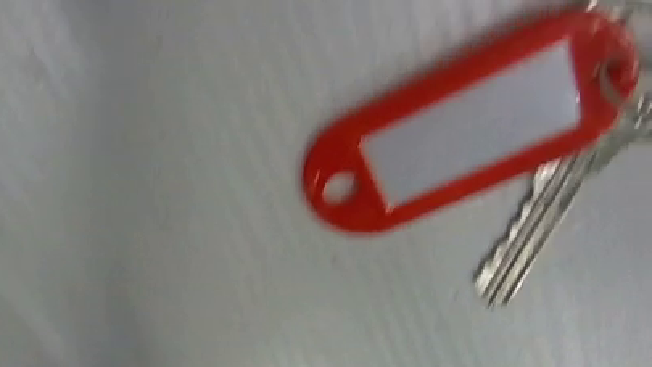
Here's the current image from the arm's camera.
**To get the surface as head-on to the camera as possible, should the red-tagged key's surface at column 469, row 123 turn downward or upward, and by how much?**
turn it 25 degrees up

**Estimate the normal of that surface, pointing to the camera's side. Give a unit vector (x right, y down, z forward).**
x=0.07, y=0.47, z=-0.88

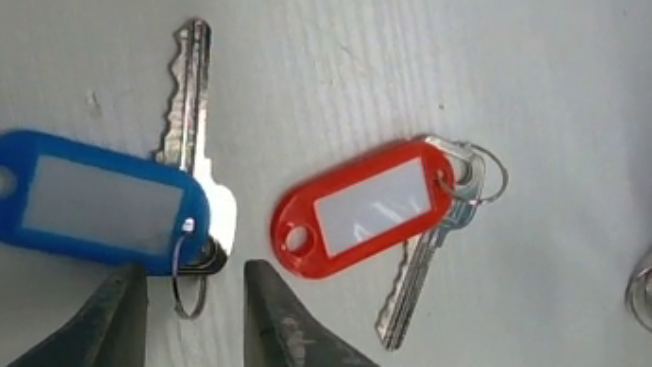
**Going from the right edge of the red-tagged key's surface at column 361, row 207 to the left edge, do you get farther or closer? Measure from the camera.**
closer

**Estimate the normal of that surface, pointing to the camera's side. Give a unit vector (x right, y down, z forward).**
x=0.52, y=0.16, z=-0.84

